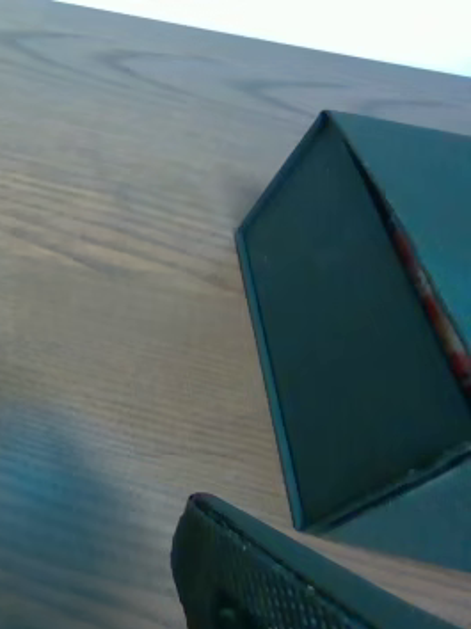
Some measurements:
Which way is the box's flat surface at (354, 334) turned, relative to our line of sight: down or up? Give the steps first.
Normal (right, down, forward): x=-0.87, y=-0.22, z=-0.43
Result: up
